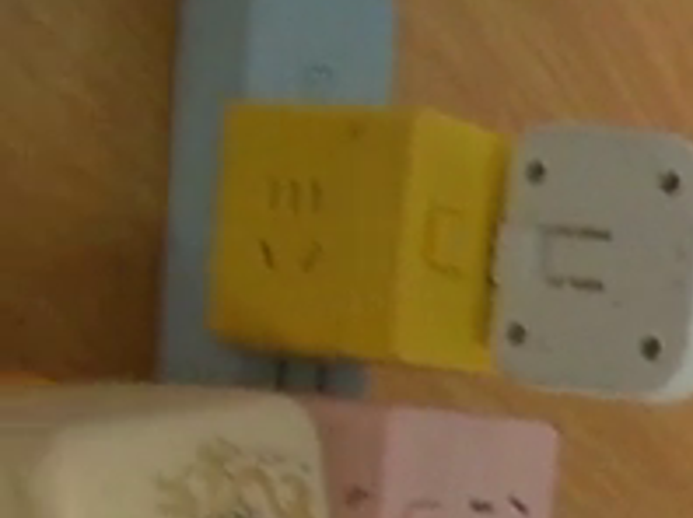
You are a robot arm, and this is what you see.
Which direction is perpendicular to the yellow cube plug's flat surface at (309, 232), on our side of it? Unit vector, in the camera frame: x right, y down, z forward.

x=-0.73, y=-0.13, z=-0.67

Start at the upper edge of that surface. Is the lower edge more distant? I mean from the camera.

No.

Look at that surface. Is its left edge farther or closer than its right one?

Farther.

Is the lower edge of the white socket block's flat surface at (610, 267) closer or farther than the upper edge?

Closer.

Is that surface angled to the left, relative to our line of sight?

Yes.

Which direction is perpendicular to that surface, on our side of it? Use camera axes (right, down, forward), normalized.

x=-0.65, y=-0.16, z=-0.74

